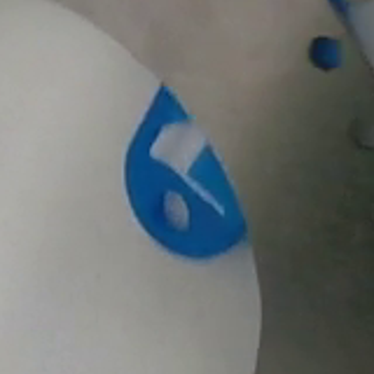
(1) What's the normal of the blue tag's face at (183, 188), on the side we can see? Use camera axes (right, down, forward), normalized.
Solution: [-0.52, 0.26, -0.82]
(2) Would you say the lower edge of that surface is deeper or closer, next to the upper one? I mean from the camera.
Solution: Deeper
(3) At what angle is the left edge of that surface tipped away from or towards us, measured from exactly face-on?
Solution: Away by 32 deg
